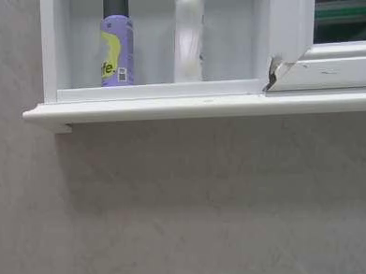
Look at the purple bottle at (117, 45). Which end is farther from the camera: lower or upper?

upper

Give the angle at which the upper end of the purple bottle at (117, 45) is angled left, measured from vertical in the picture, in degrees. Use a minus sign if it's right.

2

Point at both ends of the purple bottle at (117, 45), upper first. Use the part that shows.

(116, 0) and (119, 86)

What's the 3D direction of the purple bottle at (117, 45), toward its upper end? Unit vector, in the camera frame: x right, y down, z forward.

[-0.05, -0.98, 0.18]

